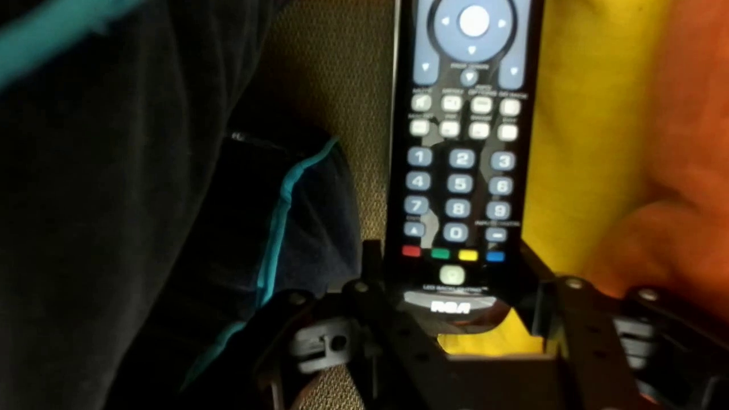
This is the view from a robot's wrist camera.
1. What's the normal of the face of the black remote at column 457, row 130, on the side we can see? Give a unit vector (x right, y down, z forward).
(-0.05, 0.19, -0.98)
